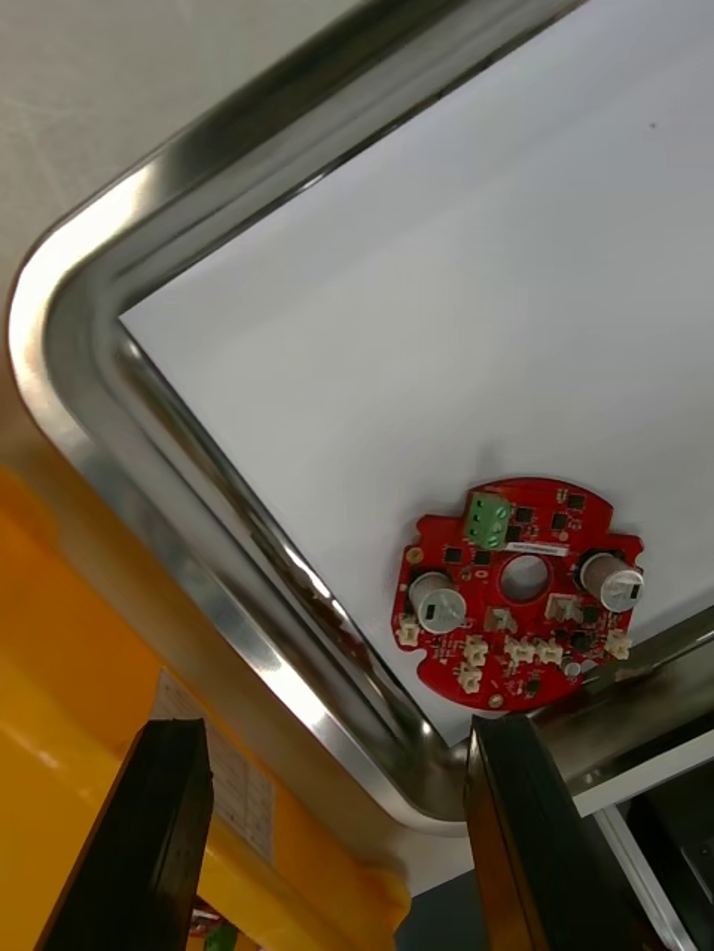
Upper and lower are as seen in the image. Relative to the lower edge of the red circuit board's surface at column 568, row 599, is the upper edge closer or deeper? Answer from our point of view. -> closer
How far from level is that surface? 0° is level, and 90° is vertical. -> 9 degrees
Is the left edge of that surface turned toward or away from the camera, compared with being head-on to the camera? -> toward
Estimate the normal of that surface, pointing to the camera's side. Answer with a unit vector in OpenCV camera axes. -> x=0.13, y=0.24, z=-0.96
